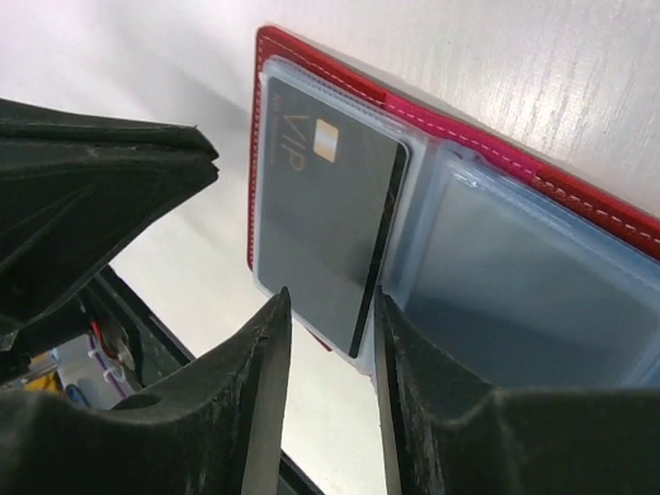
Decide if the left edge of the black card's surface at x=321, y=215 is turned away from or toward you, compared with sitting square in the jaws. Away
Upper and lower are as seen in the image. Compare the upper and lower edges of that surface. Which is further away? Lower
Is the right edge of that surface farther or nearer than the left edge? Nearer
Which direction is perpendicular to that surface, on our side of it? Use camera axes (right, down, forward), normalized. x=-0.71, y=0.36, z=-0.60
